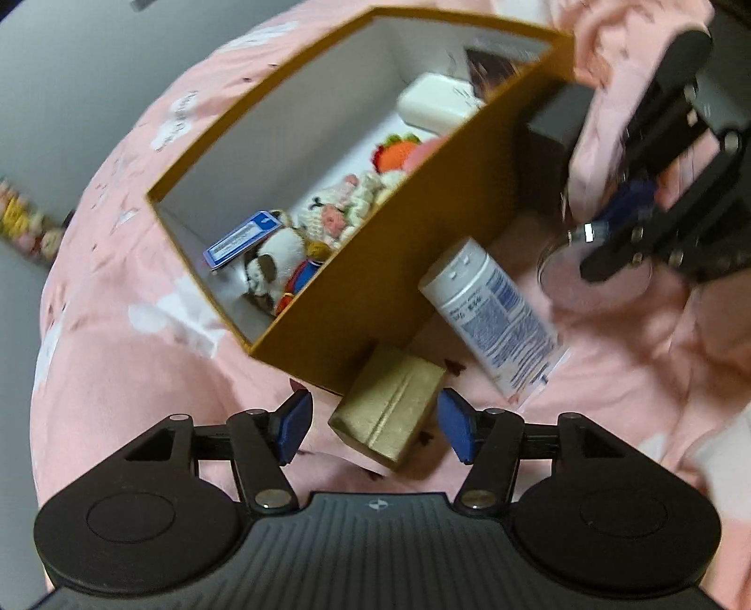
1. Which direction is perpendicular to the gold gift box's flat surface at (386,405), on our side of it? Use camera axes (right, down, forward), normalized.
(-0.12, -0.50, -0.86)
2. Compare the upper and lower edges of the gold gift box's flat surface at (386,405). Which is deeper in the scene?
Upper
